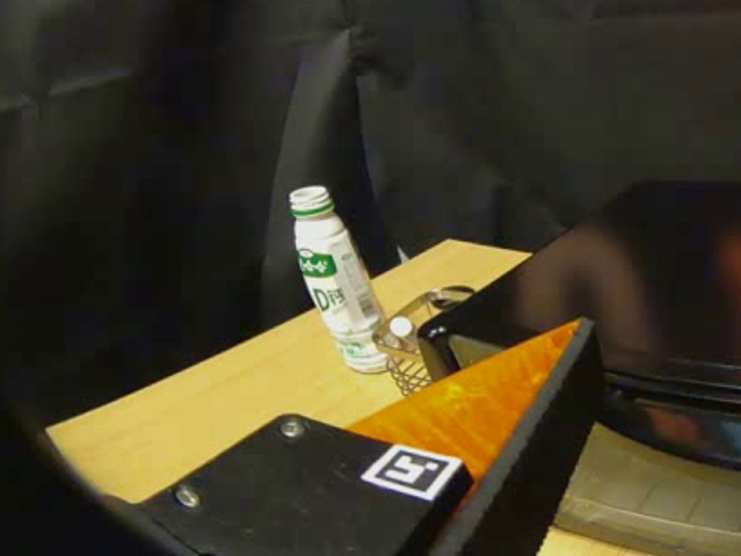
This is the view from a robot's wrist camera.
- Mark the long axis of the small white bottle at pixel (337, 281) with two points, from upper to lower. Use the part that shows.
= (310, 187) and (374, 372)
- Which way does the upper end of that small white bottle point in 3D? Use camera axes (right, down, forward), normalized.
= x=-0.23, y=-0.90, z=-0.37
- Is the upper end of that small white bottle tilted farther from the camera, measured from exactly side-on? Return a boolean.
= False
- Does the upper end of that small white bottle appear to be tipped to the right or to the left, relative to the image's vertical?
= To the left.
